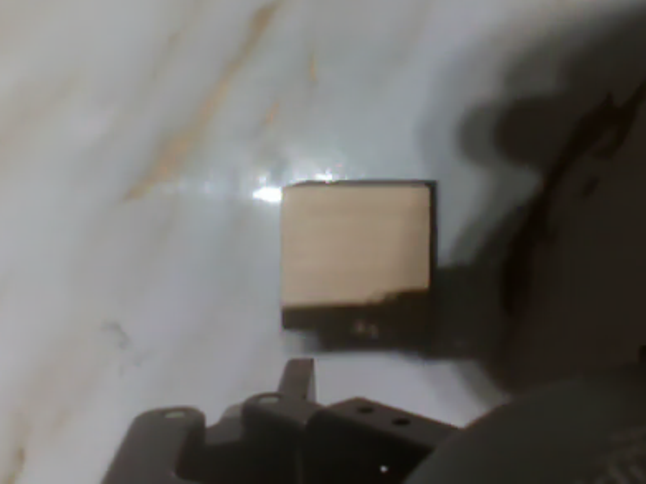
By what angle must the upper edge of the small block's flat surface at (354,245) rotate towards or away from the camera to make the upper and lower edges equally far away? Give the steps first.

Normal (right, down, forward): x=-0.07, y=0.10, z=-0.99
Result: Turn it away from the camera by 6 degrees

